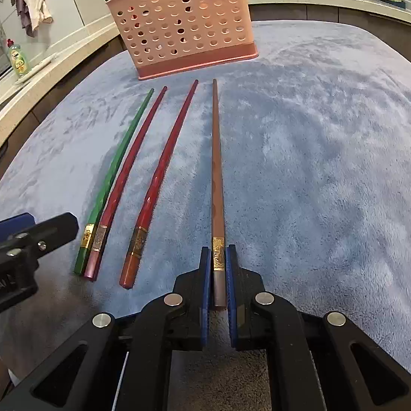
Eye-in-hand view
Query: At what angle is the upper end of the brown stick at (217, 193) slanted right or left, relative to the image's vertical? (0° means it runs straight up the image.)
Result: 1° left
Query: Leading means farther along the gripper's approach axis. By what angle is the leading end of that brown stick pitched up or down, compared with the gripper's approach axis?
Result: 38° up
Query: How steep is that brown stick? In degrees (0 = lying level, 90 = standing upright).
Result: 1°
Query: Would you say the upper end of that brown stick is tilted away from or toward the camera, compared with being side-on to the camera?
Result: Away
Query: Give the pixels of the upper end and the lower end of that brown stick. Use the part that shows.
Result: (215, 79) and (220, 308)
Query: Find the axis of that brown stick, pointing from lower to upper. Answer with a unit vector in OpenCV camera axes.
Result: [0.01, -0.82, 0.58]
